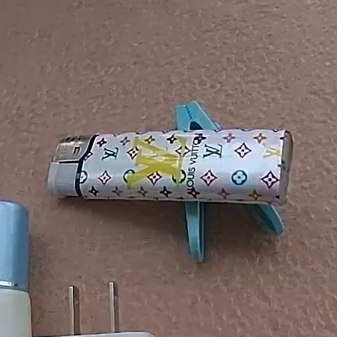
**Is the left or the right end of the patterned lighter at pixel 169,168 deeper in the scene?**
left

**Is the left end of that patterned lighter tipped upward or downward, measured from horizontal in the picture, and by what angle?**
1° down

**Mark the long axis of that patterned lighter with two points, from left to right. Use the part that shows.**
46,173 and 292,168

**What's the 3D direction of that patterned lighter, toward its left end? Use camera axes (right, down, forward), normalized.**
x=-0.90, y=0.02, z=0.44

